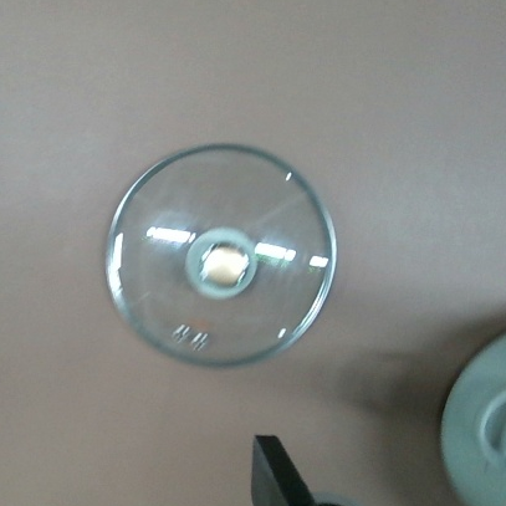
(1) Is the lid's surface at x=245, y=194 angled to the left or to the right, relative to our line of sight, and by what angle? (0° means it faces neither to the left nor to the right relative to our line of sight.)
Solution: right by 8 degrees
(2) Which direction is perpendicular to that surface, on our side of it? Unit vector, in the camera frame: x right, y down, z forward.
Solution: [0.15, 0.08, -0.99]
